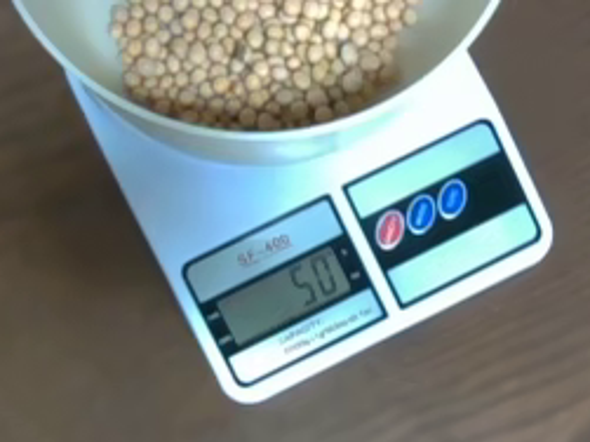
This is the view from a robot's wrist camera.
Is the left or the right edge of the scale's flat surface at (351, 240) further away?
right

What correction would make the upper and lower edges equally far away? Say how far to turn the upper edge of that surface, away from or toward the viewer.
turn it toward the viewer by 11°

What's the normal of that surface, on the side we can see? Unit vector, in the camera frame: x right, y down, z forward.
(0.08, -0.22, -0.97)

